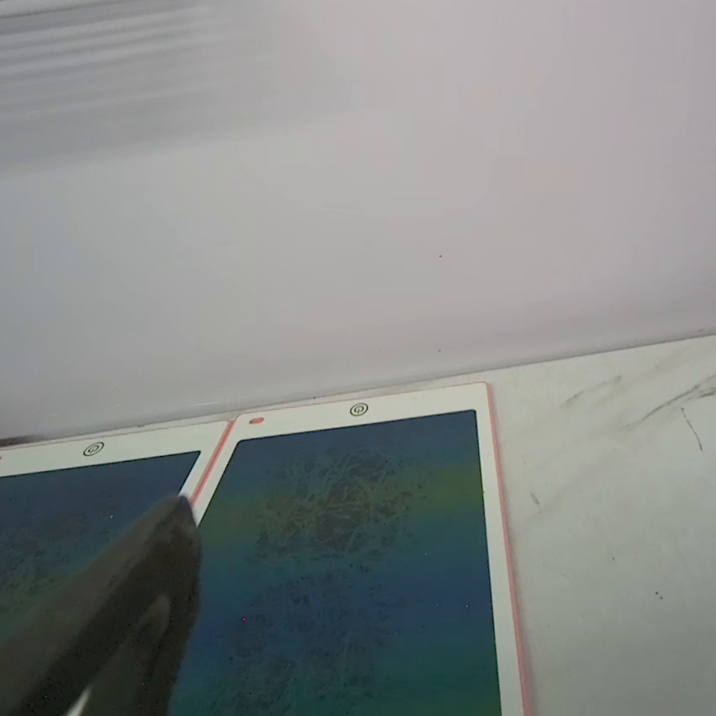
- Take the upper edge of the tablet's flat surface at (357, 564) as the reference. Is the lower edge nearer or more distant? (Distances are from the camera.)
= nearer
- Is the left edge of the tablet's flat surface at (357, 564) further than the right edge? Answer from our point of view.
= yes
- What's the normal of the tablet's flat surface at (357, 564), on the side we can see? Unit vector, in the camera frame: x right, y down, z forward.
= x=-0.18, y=-0.85, z=-0.50
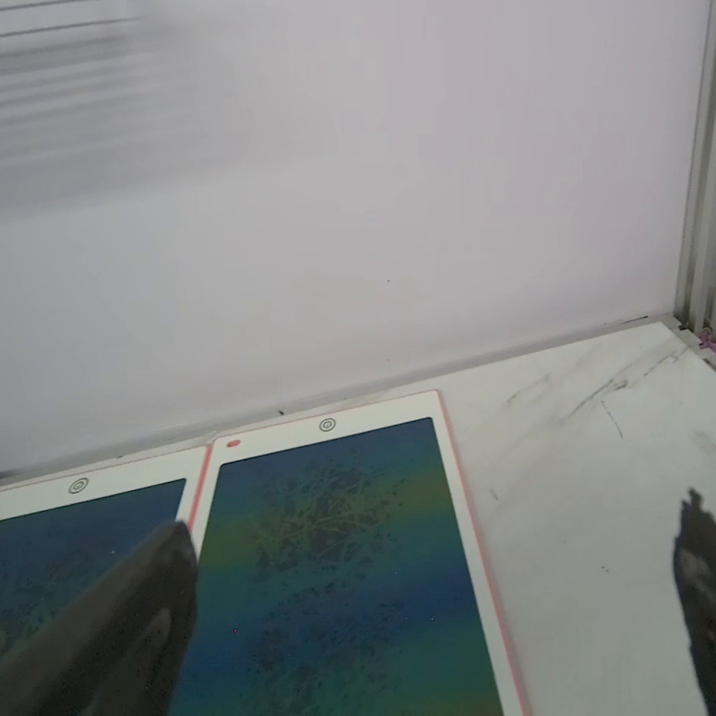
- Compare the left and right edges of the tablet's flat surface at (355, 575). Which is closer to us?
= right
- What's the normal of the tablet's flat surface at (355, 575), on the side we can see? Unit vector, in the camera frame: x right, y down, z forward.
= x=-0.17, y=-0.79, z=-0.59
